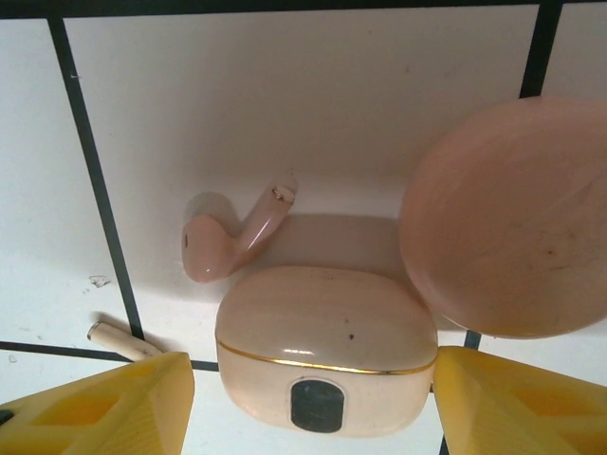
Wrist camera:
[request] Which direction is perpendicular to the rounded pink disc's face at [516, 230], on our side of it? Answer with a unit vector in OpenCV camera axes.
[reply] (-0.22, 0.38, -0.90)
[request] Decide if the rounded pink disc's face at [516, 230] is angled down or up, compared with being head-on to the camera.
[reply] down
